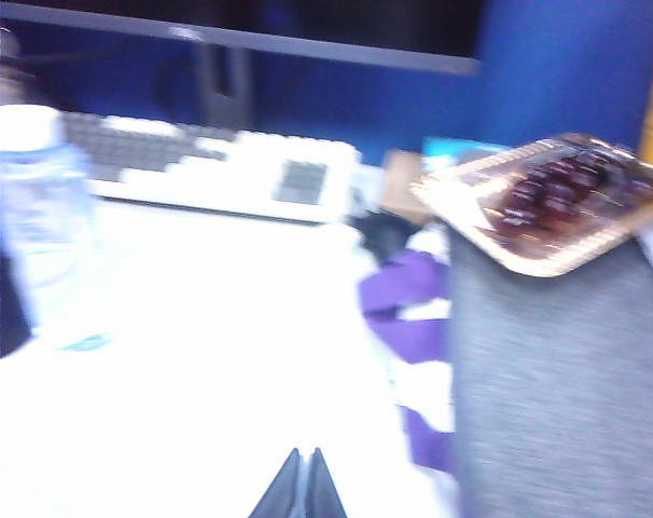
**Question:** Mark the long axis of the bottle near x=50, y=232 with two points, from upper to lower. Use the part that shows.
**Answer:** x=35, y=105 and x=65, y=354

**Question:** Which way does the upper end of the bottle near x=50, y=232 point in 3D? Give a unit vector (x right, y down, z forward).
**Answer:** [0.27, -0.71, -0.66]

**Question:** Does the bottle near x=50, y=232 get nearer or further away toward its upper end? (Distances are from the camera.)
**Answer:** nearer

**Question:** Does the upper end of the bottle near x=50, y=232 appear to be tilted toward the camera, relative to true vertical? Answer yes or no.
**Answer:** yes

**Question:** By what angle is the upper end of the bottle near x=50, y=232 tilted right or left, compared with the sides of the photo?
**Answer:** left by 7 degrees

